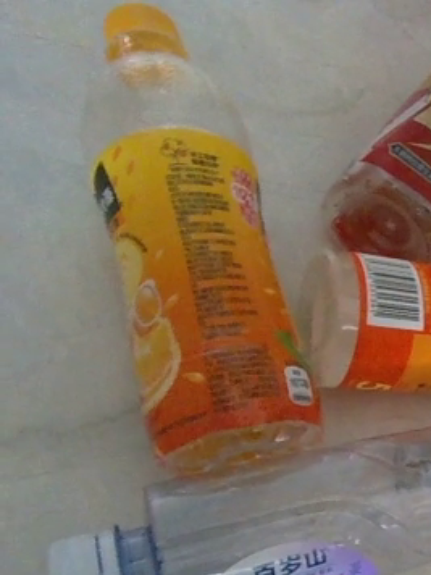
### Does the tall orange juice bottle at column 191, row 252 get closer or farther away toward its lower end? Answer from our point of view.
Closer.

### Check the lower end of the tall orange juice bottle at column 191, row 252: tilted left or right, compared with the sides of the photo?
Right.

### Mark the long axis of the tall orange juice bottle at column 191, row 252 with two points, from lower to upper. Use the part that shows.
column 239, row 460 and column 134, row 3

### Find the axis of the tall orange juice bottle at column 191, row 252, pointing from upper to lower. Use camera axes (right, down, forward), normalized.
x=0.16, y=0.85, z=-0.50

